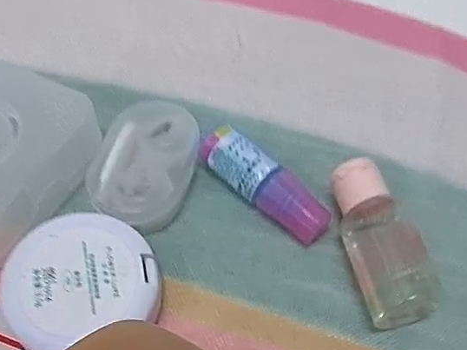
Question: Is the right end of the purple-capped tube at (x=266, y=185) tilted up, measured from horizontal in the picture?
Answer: No

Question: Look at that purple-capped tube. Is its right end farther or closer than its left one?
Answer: Closer

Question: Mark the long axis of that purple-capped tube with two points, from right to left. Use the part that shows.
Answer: (x=324, y=235) and (x=206, y=137)

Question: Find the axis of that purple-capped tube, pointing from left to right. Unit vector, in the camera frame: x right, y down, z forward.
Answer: x=0.75, y=0.62, z=-0.23

